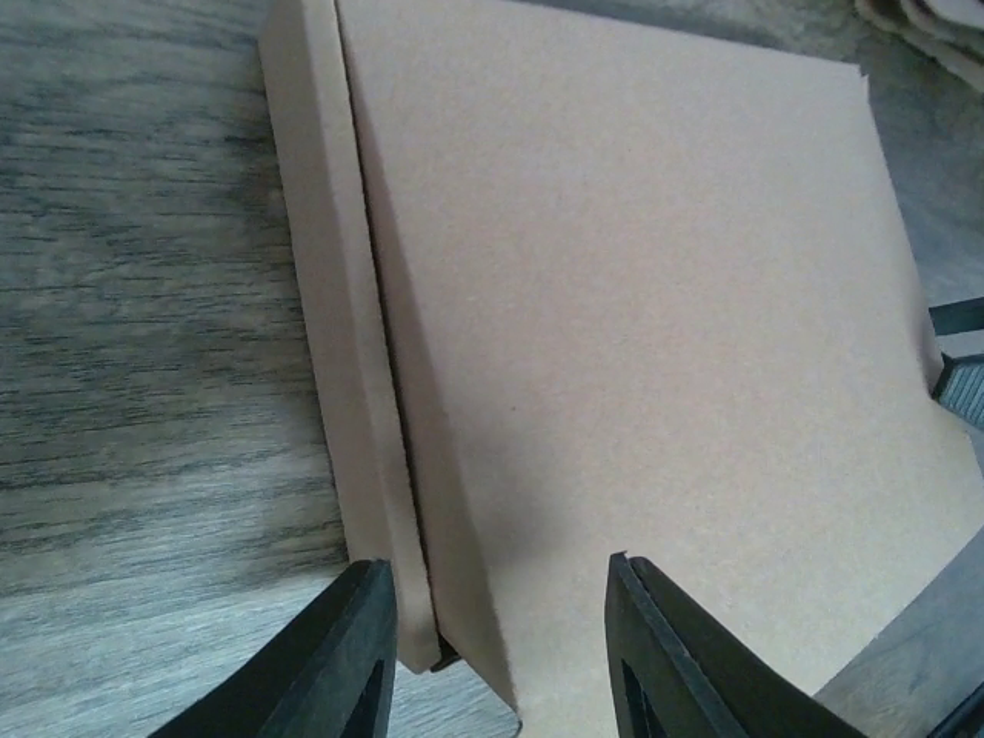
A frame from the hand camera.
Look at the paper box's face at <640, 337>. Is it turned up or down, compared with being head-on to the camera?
up
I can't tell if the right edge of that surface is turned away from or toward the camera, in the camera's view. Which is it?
away from the camera
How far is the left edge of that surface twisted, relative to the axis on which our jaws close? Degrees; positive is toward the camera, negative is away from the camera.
32
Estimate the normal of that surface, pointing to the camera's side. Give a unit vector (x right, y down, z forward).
[0.51, -0.18, -0.84]
